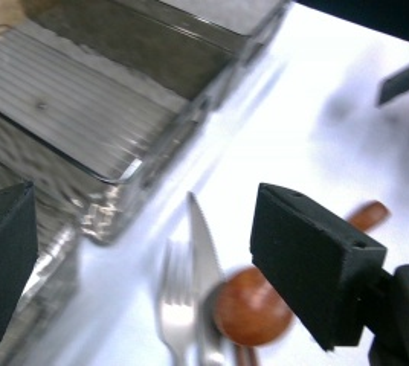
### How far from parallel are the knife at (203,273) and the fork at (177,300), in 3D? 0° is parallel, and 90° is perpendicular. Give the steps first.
Ends: upper (197,192); lower (210,365)
Axis, lower to upper (right, down, forward): x=-0.07, y=-0.80, z=0.60
Other ends: upper (177,243); lower (177,364)
Other axis, lower to upper: x=-0.05, y=-0.79, z=0.61
Result: 2°

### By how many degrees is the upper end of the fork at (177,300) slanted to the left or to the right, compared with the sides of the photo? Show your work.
Ends: upper (177,243); lower (177,364)
Result: 0°

